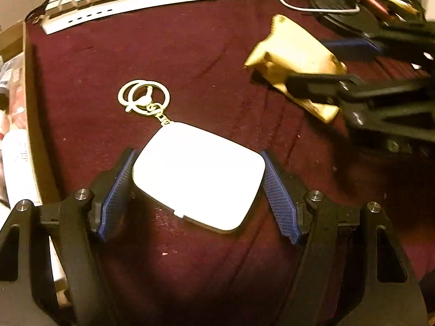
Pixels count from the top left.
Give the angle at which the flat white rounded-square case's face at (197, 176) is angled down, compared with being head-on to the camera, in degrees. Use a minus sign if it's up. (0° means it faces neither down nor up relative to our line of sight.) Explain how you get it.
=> Normal (right, down, forward): x=0.02, y=-0.37, z=-0.93
Result: -18
